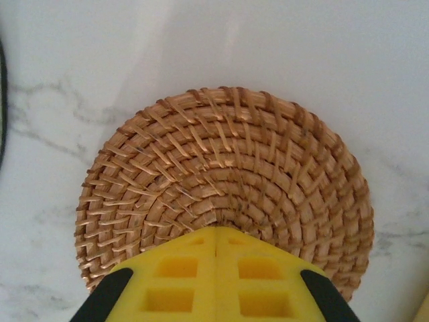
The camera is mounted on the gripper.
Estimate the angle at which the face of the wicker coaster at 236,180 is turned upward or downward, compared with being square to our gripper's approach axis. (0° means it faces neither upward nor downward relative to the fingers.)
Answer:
Up by 16 deg
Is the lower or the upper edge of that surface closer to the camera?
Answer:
Upper
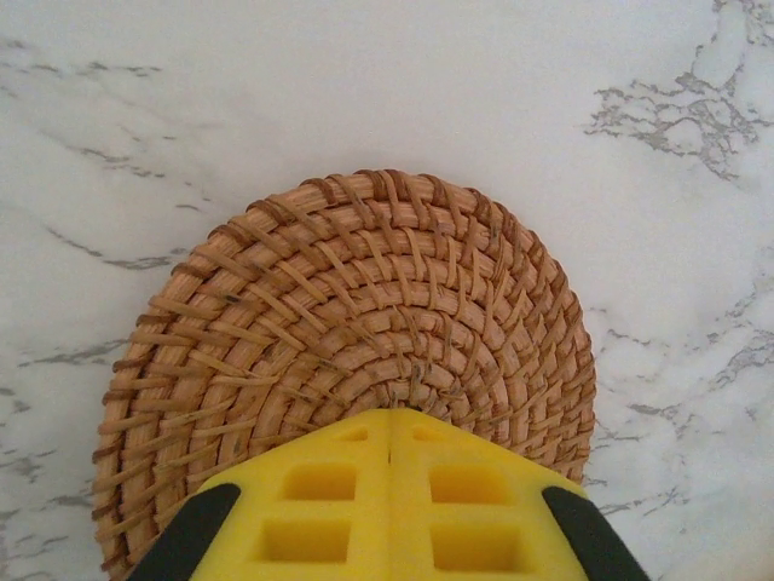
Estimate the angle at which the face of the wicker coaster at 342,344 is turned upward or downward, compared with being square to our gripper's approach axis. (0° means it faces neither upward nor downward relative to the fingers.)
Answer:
Up by 22 deg
